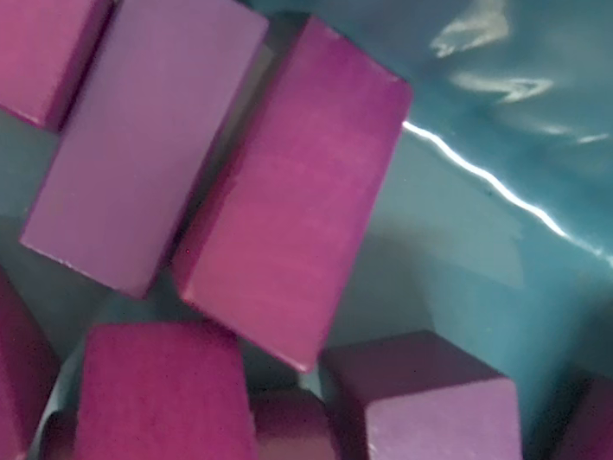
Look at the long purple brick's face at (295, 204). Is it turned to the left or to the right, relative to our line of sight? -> Right
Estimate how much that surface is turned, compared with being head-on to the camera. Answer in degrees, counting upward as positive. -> 6
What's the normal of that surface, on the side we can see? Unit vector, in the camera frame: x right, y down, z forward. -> (0.32, -0.06, -0.95)
